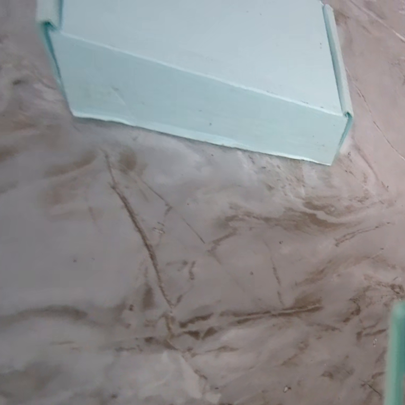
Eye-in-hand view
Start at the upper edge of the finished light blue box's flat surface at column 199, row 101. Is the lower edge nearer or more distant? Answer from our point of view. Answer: More distant.
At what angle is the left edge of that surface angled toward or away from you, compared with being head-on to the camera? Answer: Away by 2°.
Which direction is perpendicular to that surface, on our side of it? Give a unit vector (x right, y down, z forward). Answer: x=-0.01, y=0.72, z=-0.69
